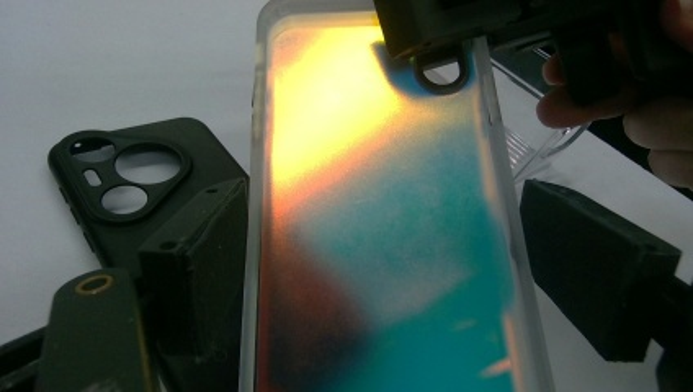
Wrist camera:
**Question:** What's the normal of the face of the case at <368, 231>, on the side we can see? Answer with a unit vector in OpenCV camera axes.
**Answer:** x=-0.03, y=-0.30, z=-0.95

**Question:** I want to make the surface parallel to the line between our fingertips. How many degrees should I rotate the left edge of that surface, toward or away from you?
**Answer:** turn it 2 degrees toward me

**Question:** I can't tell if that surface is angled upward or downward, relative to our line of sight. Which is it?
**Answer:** upward

